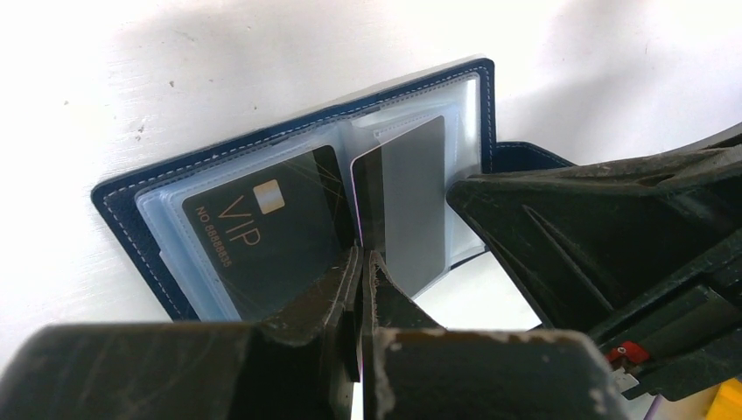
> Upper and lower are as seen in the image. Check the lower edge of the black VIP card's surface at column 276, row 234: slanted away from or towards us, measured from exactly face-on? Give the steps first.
Normal (right, down, forward): x=0.47, y=0.34, z=-0.82
Result: away
